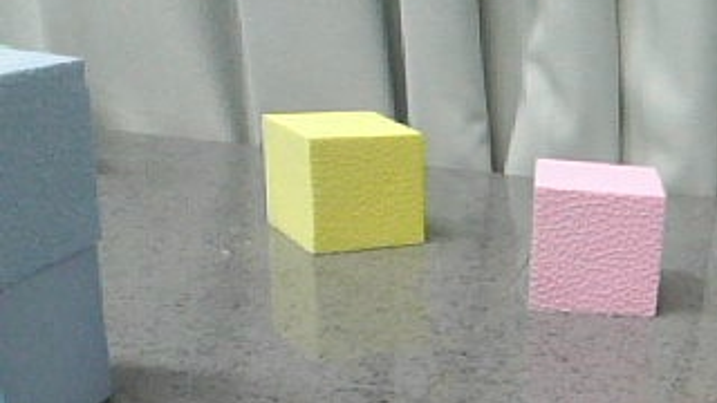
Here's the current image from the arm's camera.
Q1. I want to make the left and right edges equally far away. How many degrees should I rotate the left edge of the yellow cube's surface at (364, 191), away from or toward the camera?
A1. Turn it away from the camera by 22 deg

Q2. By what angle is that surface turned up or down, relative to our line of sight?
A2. Down by 15 deg

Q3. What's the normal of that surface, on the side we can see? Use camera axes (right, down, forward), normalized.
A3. x=0.36, y=0.24, z=-0.90

